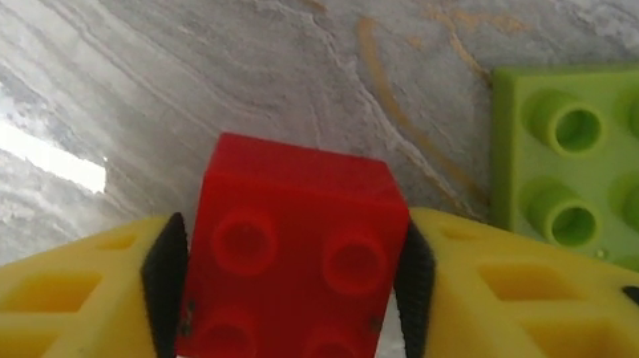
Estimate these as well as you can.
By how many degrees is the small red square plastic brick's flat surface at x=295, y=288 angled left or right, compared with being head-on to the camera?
0°
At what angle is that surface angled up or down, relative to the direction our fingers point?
18° up
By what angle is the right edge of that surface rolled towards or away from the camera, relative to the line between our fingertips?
1° towards
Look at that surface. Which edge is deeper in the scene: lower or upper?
lower
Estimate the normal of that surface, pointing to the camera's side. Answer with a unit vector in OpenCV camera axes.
x=0.05, y=0.38, z=-0.92
